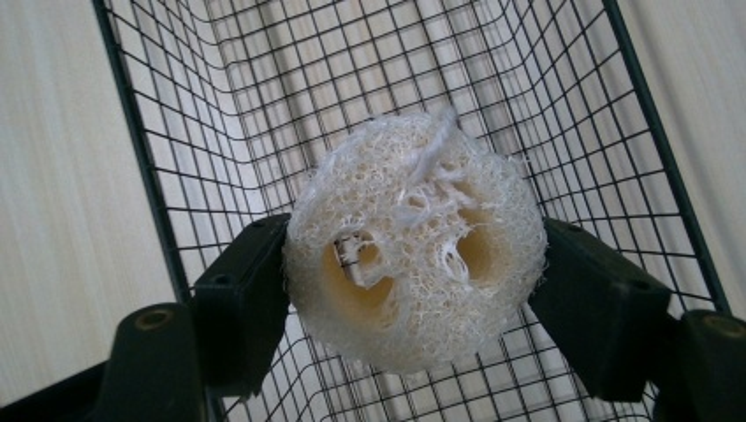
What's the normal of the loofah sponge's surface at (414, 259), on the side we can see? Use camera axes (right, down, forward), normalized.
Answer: (0.01, 0.18, -0.98)
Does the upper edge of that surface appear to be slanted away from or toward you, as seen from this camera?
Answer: Toward.
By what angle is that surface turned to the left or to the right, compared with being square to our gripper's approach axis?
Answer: 0°.
